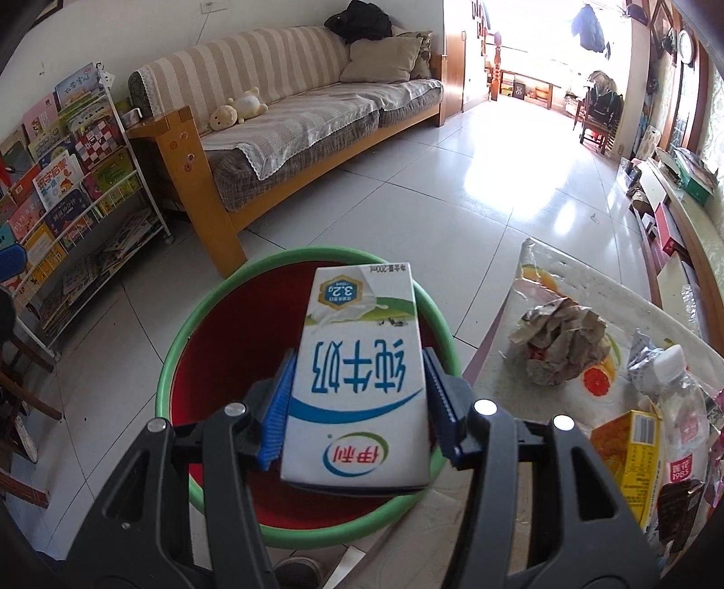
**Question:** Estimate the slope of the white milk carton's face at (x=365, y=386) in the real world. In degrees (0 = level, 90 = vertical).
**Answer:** 4°

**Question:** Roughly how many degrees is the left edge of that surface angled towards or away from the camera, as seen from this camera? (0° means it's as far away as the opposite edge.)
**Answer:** 4° away

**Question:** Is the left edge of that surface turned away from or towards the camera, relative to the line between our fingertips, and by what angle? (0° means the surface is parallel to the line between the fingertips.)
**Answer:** 5° away

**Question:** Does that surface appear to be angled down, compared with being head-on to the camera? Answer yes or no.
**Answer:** no

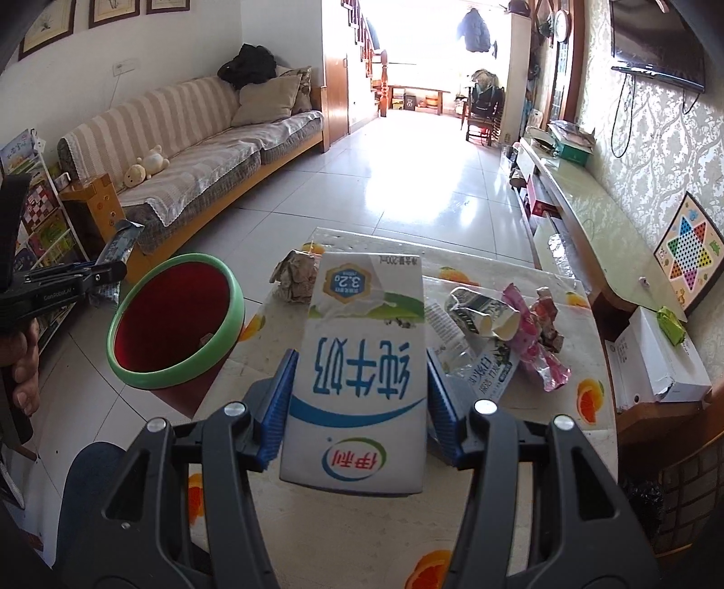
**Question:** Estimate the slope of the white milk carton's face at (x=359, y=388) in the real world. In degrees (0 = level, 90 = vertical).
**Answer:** 10°

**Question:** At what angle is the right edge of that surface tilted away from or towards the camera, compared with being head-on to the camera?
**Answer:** 5° towards

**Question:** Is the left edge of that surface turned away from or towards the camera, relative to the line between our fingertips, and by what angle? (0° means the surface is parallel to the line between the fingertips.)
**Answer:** 5° away

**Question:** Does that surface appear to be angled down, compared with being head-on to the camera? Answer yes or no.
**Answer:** no

